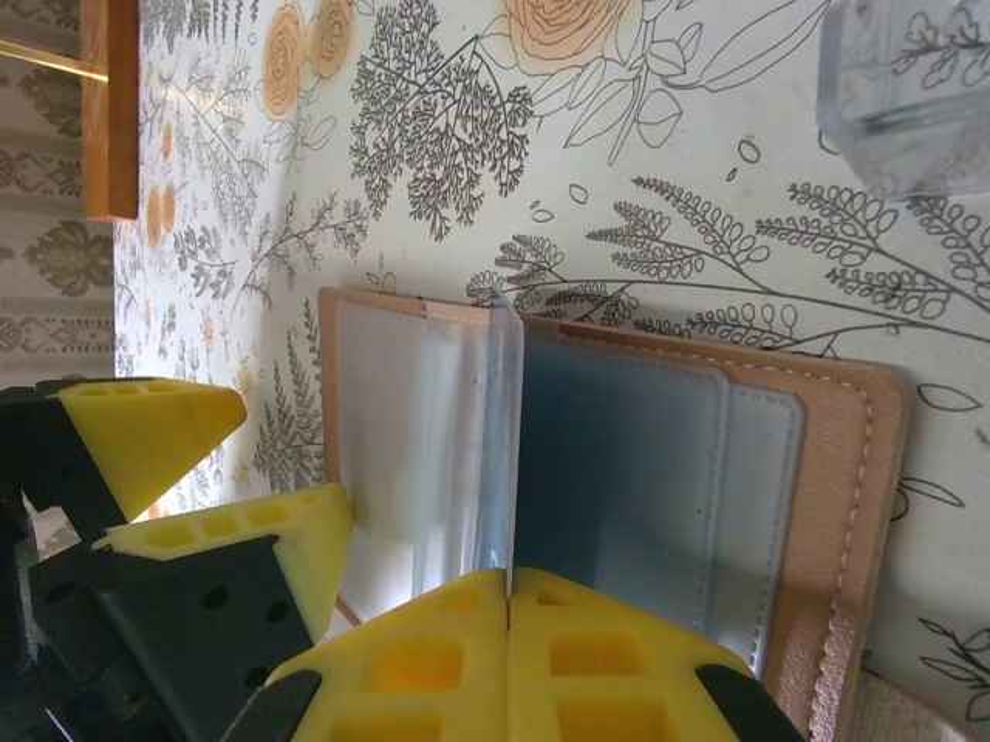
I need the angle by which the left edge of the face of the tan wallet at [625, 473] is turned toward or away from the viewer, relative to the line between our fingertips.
48 degrees away

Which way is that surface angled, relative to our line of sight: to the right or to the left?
left

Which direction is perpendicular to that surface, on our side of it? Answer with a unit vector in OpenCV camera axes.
(-0.75, 0.06, -0.66)

